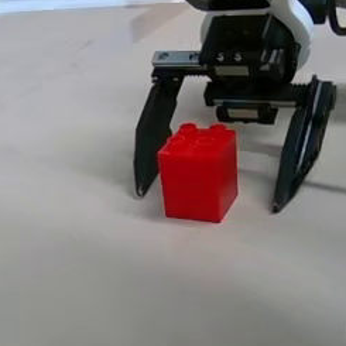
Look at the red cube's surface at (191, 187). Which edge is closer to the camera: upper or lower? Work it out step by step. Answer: Normal (right, down, forward): (-0.37, 0.42, -0.83)
Result: upper
